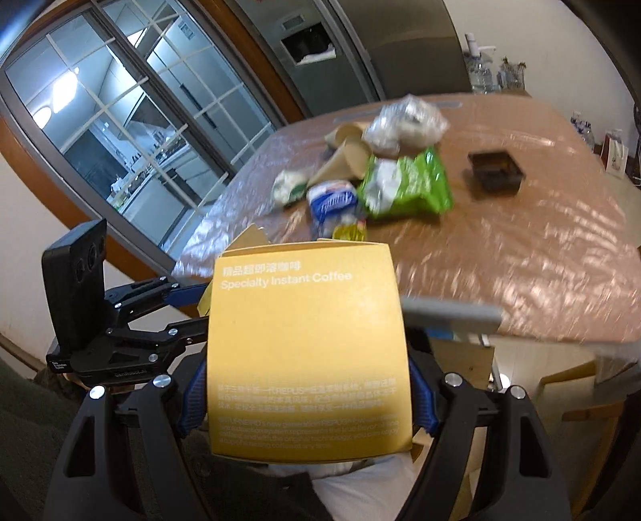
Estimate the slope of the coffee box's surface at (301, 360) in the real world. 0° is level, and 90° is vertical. 26 degrees
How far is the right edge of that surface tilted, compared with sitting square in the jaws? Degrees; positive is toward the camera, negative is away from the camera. 4
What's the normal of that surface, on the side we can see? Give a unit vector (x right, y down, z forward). (-0.02, -0.45, -0.89)
